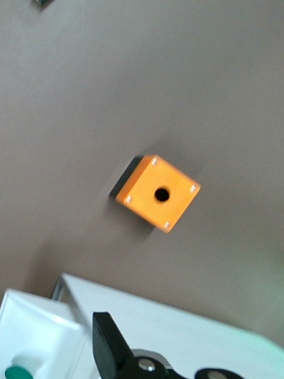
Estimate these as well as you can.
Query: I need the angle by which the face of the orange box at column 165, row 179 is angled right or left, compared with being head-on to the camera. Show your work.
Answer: Normal (right, down, forward): [0.39, 0.13, -0.91]
Result: Right by 27 degrees
